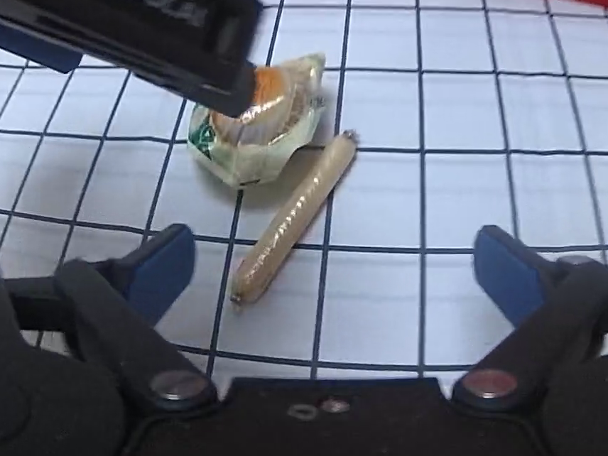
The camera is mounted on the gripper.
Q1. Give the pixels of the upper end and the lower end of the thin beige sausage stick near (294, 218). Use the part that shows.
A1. (354, 132) and (234, 302)

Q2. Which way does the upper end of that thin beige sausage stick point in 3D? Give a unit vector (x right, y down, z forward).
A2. (0.54, -0.79, 0.30)

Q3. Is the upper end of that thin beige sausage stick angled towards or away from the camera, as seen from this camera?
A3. away

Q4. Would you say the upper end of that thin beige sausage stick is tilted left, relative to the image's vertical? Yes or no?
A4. no

